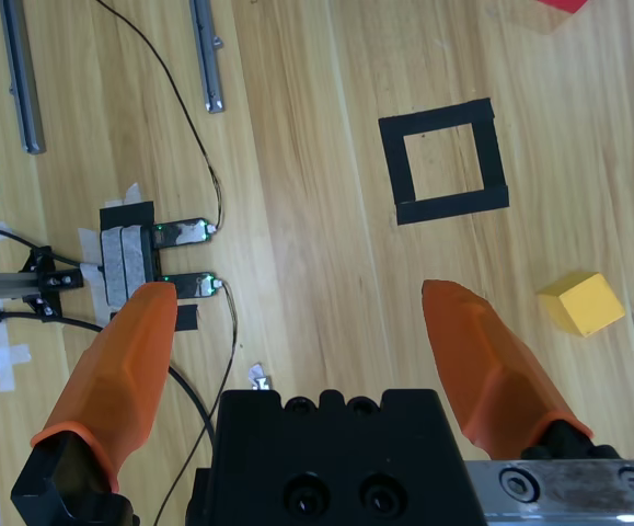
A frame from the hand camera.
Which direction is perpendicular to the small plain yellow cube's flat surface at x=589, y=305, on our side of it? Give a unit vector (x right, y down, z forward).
[-0.06, -0.03, -1.00]

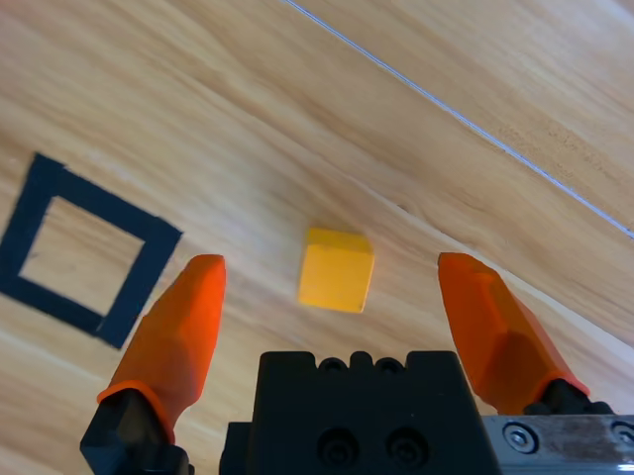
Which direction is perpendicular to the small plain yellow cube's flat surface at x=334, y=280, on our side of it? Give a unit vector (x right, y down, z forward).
[0.02, 0.25, -0.97]

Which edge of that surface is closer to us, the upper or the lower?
the upper edge

